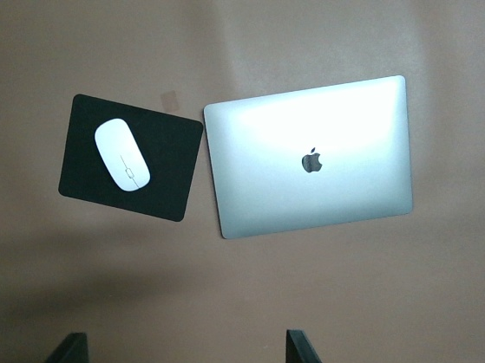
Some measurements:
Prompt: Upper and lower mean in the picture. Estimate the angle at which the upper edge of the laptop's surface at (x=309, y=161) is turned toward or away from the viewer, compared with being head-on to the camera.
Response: 1 degree toward the viewer

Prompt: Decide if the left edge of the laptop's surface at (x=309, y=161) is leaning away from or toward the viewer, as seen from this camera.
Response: toward the viewer

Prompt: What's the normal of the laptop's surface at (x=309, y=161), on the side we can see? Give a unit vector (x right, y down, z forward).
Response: (0.07, 0.07, -0.99)

